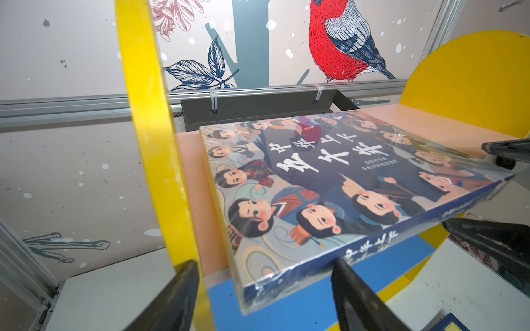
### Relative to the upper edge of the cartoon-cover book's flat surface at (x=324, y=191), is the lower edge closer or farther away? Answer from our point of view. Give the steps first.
Normal (right, down, forward): (0.05, -0.85, -0.53)
Result: closer

